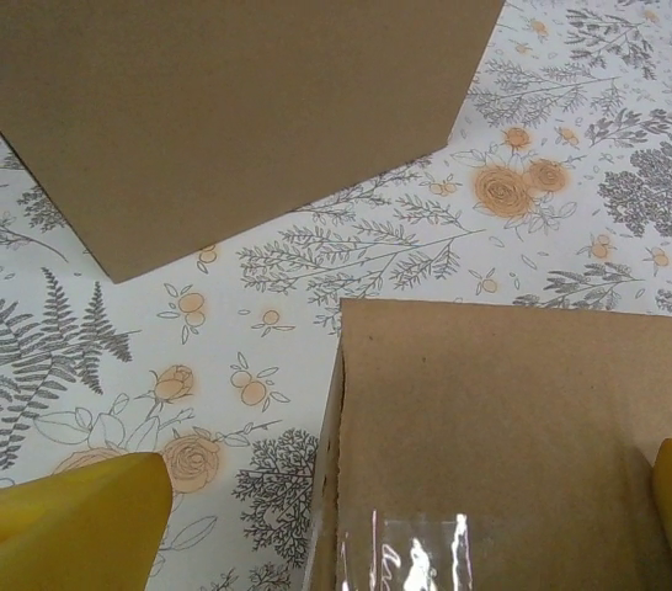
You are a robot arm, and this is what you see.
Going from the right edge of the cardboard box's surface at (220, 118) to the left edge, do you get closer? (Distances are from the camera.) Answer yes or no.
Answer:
Yes.
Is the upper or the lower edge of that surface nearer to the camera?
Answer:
The upper edge.
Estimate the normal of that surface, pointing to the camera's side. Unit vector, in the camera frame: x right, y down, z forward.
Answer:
[0.52, 0.80, -0.31]
